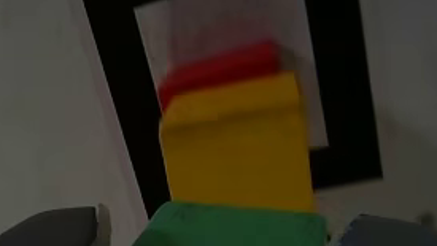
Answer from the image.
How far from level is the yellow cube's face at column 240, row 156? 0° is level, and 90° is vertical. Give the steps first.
Normal (right, down, forward): [-0.05, 0.20, -0.98]
Up: [-0.05, 0.24, -0.97]
Result: 3°.
